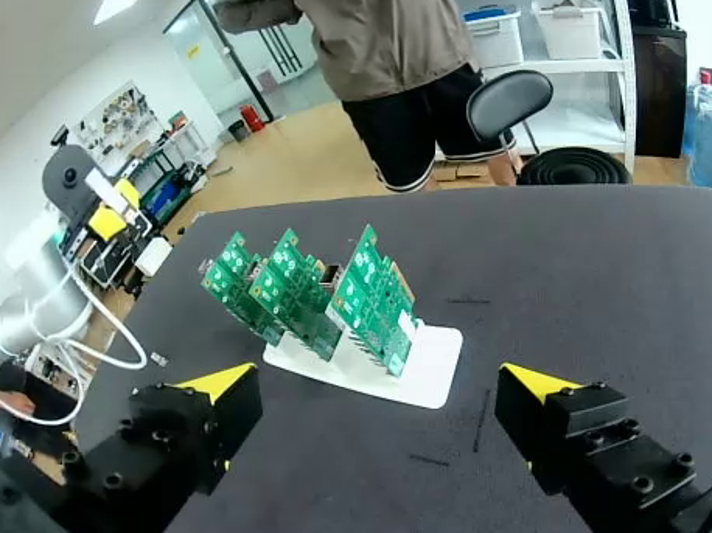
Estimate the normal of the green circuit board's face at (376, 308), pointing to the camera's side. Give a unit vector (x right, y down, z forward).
[0.82, 0.03, -0.57]
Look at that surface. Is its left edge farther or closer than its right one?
Closer.
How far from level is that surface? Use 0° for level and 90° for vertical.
89°.
